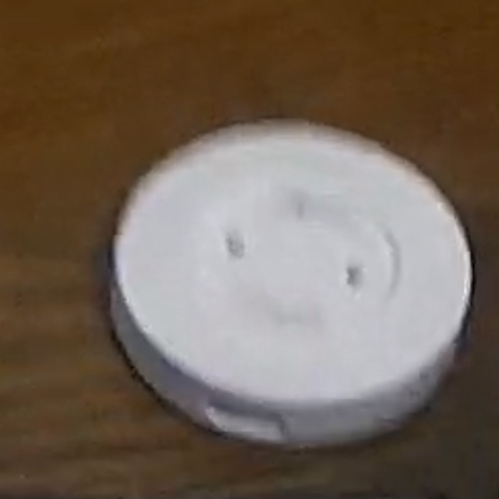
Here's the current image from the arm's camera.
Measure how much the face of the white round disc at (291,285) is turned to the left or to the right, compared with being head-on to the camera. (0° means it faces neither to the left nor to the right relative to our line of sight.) Right by 8 degrees.
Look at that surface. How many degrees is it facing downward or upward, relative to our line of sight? Up by 36 degrees.
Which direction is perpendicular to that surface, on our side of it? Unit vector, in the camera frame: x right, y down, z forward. [0.09, -0.60, -0.79]
